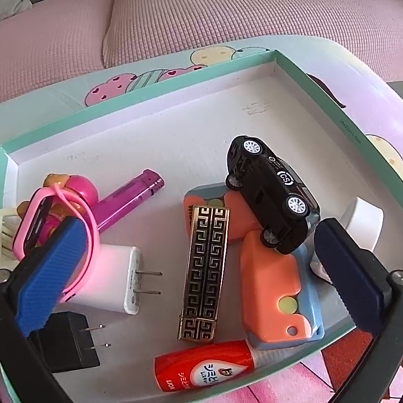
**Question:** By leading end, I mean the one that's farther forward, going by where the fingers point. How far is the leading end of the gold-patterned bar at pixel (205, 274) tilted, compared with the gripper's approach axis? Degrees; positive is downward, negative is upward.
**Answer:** -55

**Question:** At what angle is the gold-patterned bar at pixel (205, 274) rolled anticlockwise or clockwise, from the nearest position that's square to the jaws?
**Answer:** 9 degrees clockwise

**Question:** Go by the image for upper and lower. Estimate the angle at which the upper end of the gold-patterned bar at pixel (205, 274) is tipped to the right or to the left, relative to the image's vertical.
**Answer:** 8 degrees right

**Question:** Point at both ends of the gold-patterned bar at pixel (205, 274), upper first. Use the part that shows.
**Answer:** (213, 204) and (195, 342)

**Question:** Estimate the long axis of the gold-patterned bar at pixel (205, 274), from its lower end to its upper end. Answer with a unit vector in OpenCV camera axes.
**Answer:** x=0.12, y=-0.99, z=0.12

